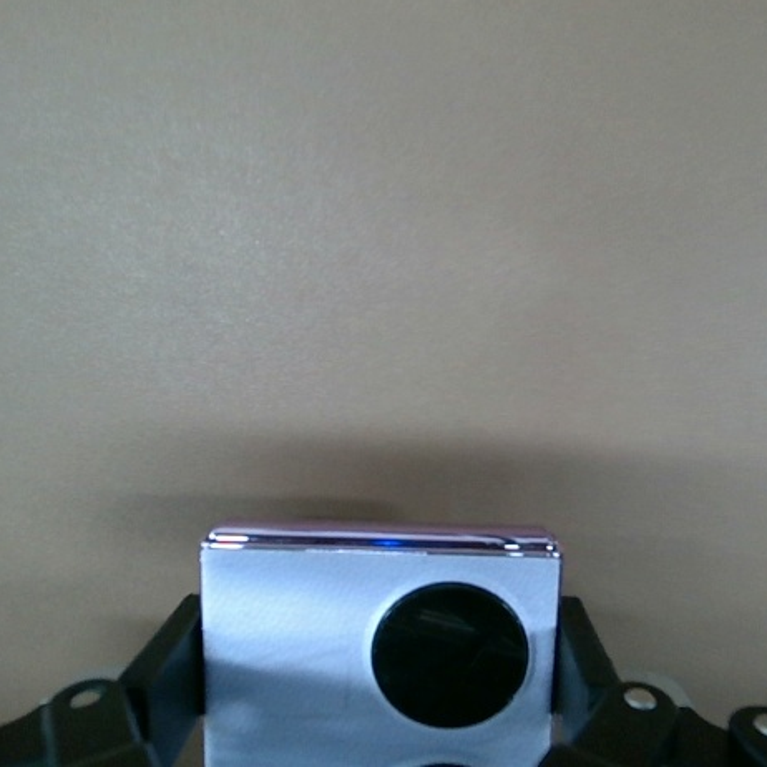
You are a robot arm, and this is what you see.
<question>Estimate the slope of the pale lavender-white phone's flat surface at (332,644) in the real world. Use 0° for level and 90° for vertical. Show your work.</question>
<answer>Normal (right, down, forward): [-0.11, 0.08, -0.99]
Up: [0.03, 0.04, -1.00]
Result: 8°</answer>
